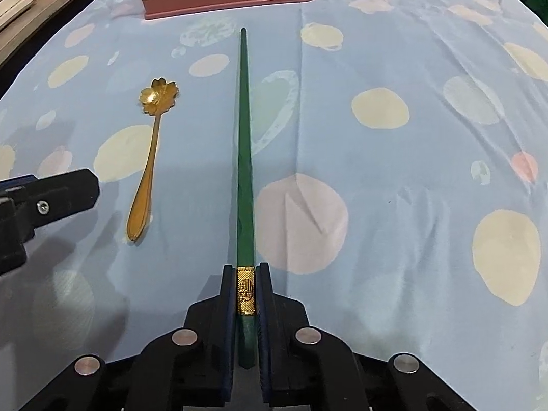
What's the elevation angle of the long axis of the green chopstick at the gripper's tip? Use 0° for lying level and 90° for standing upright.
3 degrees
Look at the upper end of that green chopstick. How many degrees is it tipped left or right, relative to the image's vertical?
Left by 1 degree
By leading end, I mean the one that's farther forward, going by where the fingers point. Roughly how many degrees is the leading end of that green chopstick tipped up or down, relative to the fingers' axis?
Up by 40 degrees
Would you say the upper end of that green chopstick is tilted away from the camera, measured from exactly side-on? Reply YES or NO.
YES
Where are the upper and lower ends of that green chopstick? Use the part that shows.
(243,28) and (247,368)
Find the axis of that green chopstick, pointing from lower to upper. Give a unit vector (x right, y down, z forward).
[-0.06, -0.83, 0.56]
